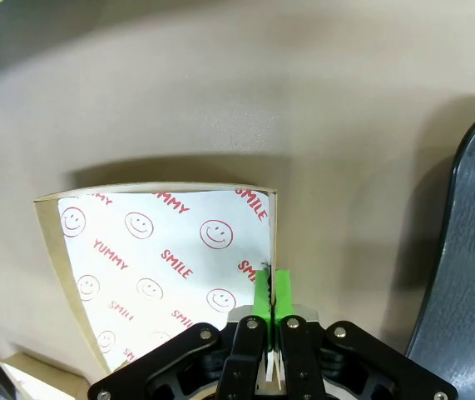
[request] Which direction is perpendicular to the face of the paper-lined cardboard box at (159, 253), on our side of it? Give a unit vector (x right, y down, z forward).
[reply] [-0.07, 0.33, -0.94]
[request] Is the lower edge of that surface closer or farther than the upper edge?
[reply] farther
